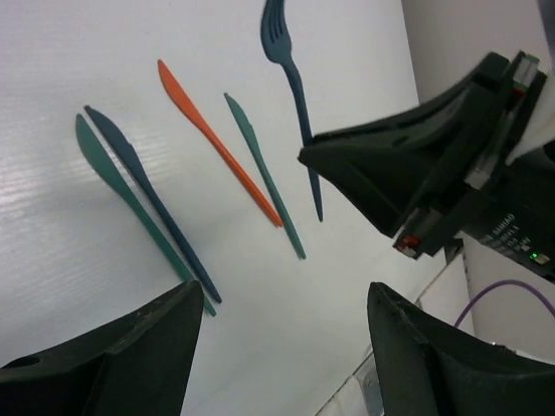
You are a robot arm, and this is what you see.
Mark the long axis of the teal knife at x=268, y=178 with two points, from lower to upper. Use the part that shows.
x=303, y=259 and x=229, y=91
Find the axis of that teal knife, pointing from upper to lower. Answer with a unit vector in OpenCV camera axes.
[0.39, 0.88, 0.27]
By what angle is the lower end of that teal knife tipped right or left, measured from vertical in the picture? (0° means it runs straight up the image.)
24° right
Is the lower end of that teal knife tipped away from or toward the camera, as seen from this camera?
away
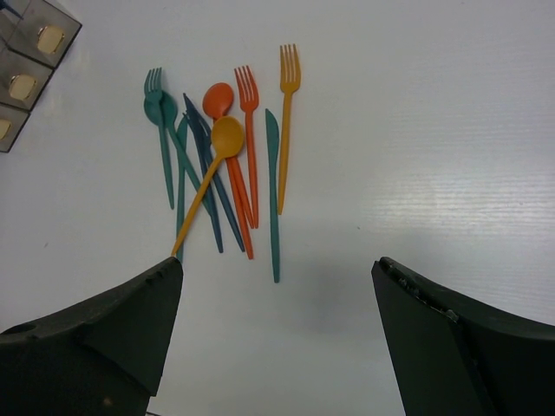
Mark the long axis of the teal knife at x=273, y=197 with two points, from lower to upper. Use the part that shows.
x=275, y=283 and x=271, y=109
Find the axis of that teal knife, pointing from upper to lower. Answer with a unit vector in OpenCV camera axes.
[0.02, 1.00, -0.07]
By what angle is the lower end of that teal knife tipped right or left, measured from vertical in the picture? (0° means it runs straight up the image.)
1° right
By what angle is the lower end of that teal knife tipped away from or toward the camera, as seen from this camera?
6° toward
